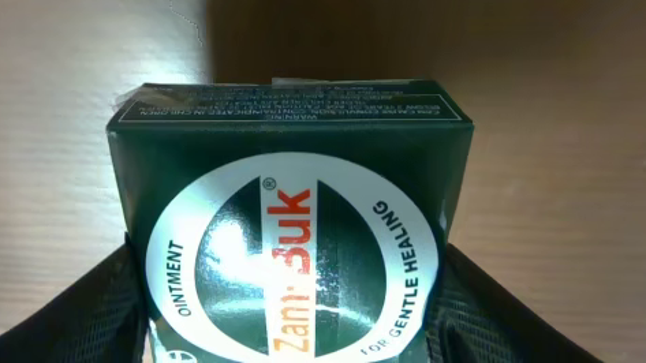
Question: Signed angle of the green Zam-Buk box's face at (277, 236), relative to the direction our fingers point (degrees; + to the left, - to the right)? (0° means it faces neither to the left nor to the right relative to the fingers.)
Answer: -1

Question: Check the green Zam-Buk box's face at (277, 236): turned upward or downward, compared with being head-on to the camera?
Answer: down

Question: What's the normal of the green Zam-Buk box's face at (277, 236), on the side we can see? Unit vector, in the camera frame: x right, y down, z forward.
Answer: x=0.07, y=0.45, z=-0.89

